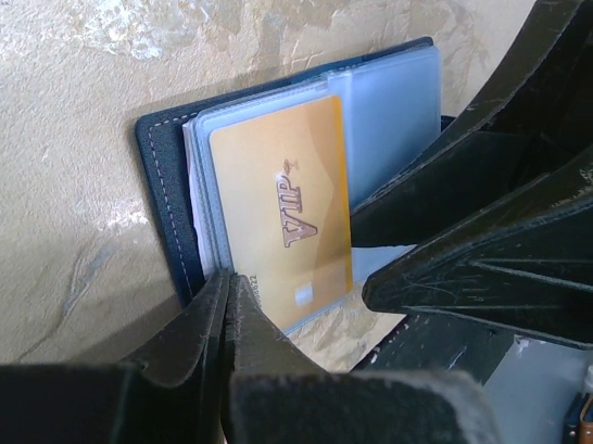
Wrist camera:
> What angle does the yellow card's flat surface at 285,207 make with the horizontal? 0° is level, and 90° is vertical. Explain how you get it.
Normal (right, down, forward): [0.65, 0.25, -0.72]
Up: [0.71, 0.16, -0.68]
Result: 7 degrees
